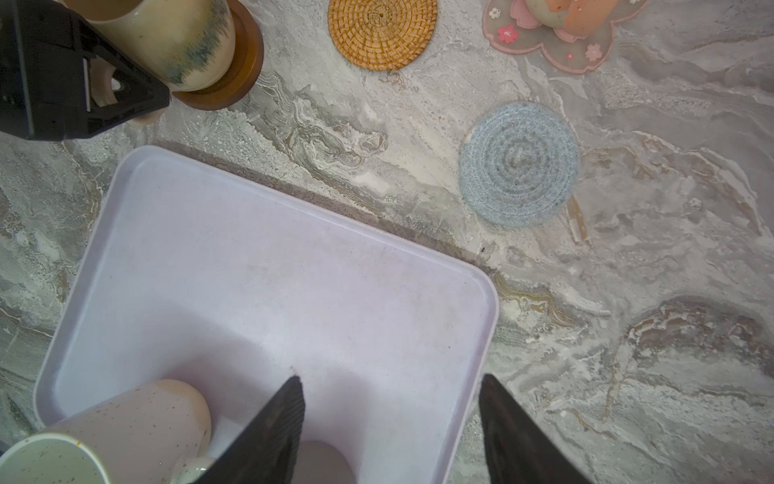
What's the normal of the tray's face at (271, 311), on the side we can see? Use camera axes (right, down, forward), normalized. x=-0.07, y=-0.05, z=-1.00
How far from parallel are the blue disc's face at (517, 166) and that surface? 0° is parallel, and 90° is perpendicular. 0 degrees.
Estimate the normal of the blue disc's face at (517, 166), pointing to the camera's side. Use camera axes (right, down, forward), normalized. x=-0.06, y=-0.05, z=-1.00
